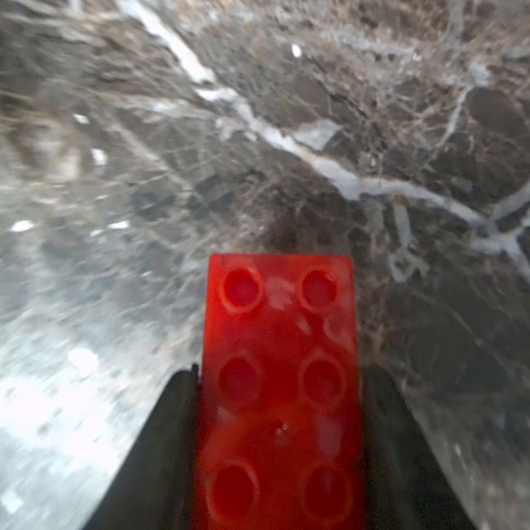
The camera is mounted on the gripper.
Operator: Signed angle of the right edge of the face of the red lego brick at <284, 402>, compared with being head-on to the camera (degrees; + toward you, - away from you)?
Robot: -4
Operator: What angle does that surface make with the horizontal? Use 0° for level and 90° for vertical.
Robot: 26 degrees
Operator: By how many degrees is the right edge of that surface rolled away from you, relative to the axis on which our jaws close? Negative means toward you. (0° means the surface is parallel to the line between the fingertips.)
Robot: 3
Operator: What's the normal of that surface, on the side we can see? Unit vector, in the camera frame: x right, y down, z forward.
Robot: [0.03, -0.29, -0.96]
